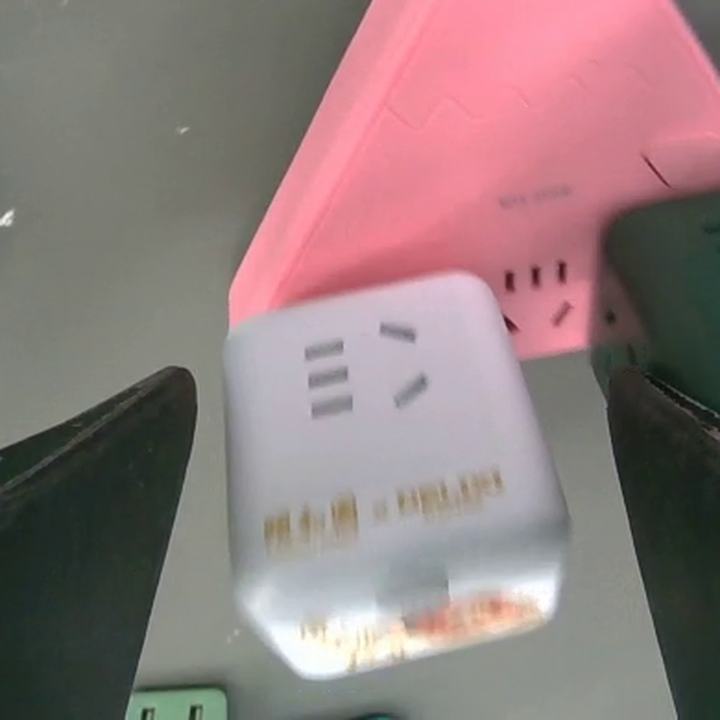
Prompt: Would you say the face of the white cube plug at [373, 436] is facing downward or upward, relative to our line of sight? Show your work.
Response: Normal (right, down, forward): x=-0.14, y=-0.54, z=-0.83
Result: upward

